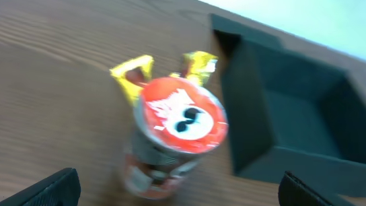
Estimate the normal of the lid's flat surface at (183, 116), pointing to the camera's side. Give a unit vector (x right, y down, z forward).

[0.33, -0.63, -0.70]

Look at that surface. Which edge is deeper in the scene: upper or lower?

upper

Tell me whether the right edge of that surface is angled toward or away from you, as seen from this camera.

away

